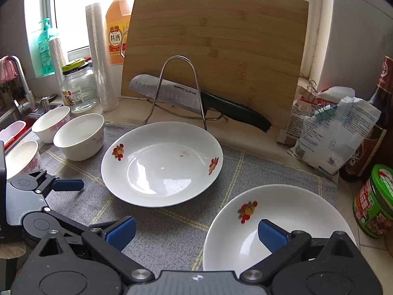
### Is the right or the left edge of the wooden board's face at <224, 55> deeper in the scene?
Left.

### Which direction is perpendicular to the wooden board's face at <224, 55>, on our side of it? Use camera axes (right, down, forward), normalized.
(-0.36, 0.28, -0.89)

